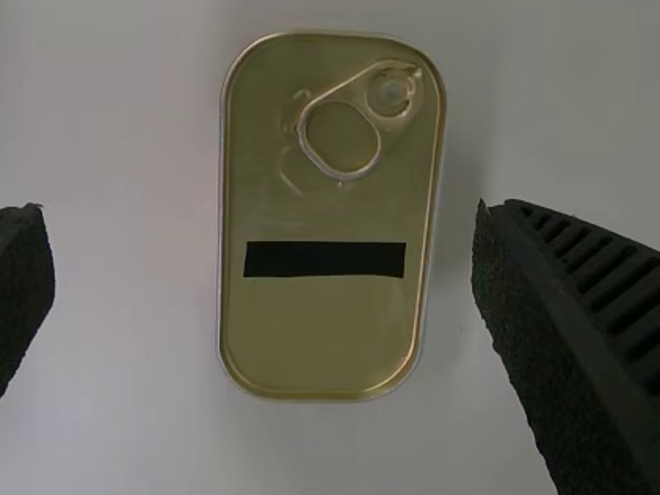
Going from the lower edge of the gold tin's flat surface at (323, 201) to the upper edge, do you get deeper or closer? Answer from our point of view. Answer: closer
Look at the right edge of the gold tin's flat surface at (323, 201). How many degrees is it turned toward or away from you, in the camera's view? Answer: 7° away
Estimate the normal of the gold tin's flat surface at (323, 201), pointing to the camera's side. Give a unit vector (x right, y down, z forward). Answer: (0.12, 0.38, -0.92)
